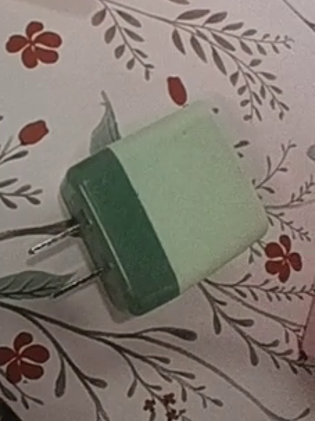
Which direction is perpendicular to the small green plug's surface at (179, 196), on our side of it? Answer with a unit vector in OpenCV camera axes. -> (0.33, -0.16, -0.93)
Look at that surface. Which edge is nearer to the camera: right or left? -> The left edge
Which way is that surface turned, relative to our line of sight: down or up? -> Up
